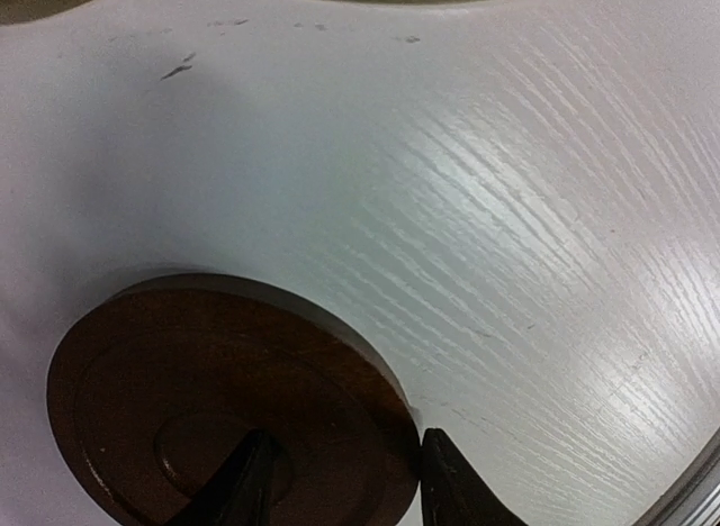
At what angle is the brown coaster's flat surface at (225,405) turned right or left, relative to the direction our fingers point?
Right by 1 degree.
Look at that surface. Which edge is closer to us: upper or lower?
The upper edge.
